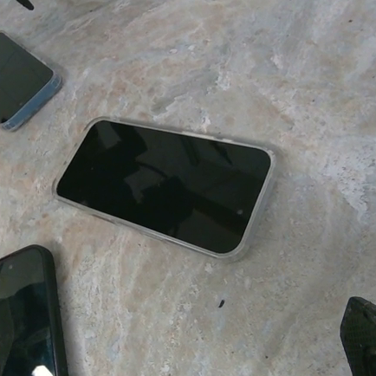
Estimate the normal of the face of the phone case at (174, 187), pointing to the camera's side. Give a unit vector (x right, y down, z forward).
[-0.31, -0.44, -0.84]

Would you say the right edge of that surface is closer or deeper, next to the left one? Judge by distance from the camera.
Closer.

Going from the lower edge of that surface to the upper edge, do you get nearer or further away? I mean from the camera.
Further away.

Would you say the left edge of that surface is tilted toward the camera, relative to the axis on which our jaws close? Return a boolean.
False

